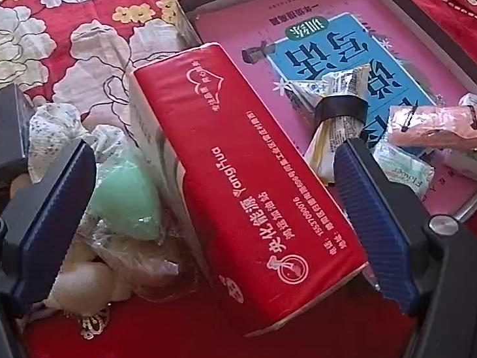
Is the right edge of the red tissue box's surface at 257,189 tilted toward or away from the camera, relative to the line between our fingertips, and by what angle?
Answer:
Away by 5°
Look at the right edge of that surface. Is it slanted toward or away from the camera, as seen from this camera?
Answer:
Away
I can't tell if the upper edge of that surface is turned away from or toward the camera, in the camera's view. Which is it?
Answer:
Away
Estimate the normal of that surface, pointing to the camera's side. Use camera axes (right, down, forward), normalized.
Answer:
x=0.14, y=-0.40, z=-0.90
